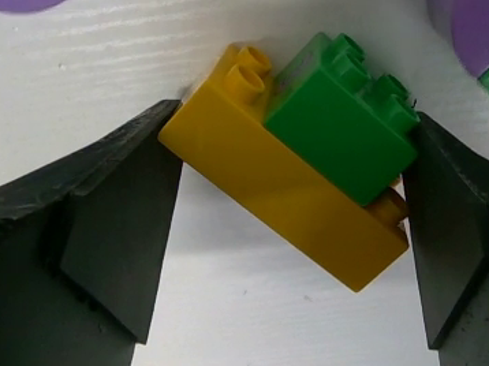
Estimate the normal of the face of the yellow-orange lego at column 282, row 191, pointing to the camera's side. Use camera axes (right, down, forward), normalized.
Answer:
(-0.19, 0.50, -0.84)
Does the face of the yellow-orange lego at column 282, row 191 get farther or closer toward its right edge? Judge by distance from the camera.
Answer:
closer
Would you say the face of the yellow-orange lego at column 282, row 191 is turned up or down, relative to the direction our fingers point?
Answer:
up
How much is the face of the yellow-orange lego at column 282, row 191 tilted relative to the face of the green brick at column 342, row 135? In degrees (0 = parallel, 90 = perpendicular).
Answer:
4°
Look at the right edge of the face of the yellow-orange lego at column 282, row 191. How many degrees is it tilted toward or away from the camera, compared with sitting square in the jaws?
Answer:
toward the camera by 4°
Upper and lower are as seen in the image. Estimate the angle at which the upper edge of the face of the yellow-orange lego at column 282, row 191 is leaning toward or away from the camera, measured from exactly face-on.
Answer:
toward the camera by 31°
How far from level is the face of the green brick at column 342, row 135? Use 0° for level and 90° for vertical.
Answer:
1°
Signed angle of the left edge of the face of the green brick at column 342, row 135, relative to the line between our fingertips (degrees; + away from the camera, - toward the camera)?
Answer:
0
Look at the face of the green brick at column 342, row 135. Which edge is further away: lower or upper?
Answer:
the lower edge
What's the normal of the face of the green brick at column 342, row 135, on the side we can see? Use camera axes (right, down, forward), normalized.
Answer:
(-0.12, 0.49, -0.86)
